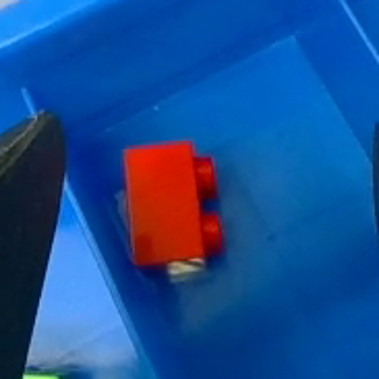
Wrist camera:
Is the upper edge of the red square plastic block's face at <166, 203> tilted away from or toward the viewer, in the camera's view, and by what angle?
away from the viewer by 6 degrees
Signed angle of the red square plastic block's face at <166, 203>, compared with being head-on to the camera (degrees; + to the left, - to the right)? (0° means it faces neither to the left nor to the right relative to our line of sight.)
4
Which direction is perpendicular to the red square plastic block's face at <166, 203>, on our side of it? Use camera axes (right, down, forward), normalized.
[-0.04, -0.13, -0.99]
